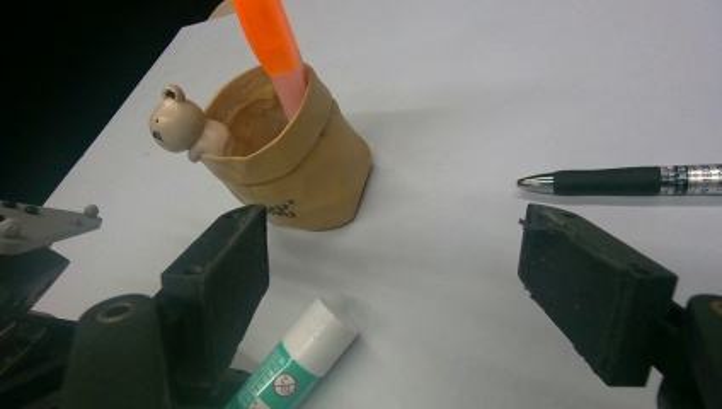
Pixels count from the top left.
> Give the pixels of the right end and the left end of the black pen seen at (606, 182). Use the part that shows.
(721, 180) and (518, 184)
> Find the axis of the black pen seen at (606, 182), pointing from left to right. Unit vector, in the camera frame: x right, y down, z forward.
(0.85, 0.01, -0.53)
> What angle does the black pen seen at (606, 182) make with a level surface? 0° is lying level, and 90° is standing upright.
1°
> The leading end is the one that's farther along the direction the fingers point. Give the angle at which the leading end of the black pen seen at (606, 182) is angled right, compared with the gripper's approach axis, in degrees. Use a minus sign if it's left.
-59
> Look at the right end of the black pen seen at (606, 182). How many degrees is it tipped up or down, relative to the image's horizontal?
Up by 1°
